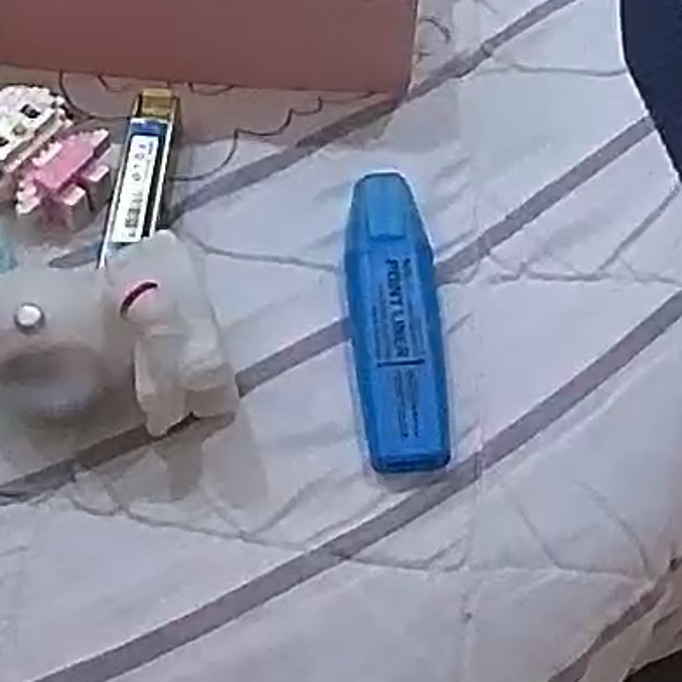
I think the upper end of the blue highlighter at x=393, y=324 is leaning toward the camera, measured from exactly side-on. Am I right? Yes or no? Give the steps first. Ends: upper x=378, y=173; lower x=408, y=473
Axis, lower to upper (right, down, forward): (-0.05, -0.87, 0.50)
Result: no
